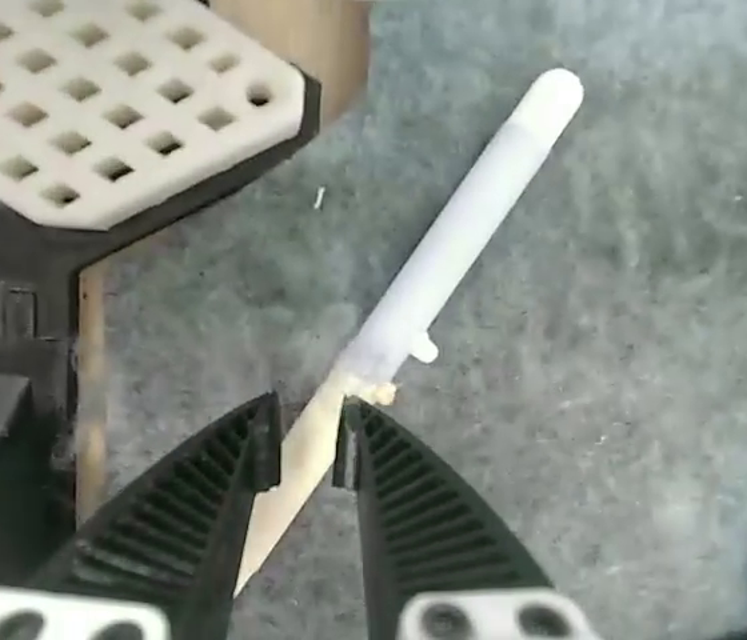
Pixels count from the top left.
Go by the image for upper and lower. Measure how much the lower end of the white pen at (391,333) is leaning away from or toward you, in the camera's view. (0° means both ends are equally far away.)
Away from me by 2°
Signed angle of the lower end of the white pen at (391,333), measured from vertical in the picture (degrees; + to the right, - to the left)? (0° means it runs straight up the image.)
-35
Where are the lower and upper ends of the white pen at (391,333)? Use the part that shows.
(219,584) and (571,72)
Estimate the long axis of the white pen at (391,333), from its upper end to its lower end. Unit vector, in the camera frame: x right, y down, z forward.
(-0.56, 0.83, 0.02)
